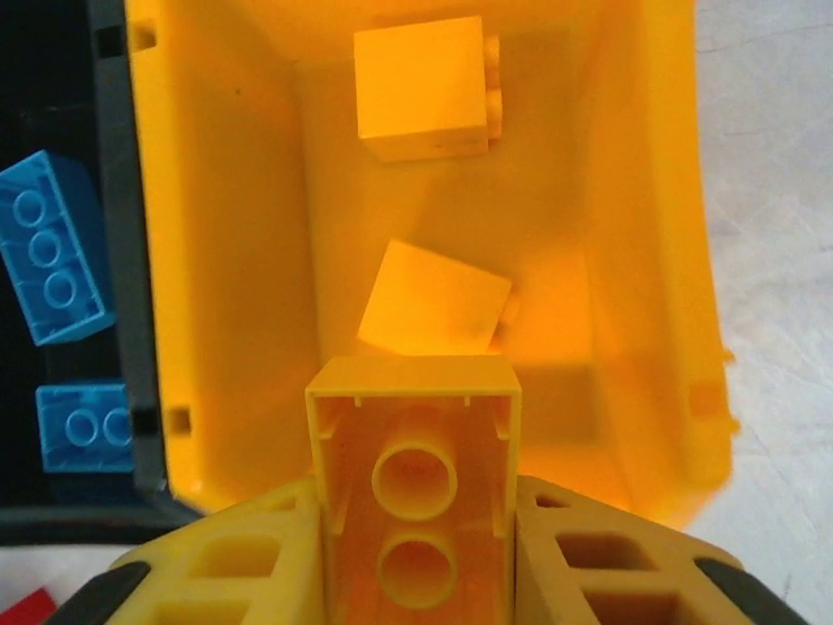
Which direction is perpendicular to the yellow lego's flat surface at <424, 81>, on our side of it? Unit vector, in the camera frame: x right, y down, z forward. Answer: [-0.15, 0.08, -0.99]
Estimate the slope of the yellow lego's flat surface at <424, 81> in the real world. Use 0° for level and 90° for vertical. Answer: 2 degrees
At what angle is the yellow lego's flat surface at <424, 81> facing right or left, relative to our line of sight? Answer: left by 8 degrees
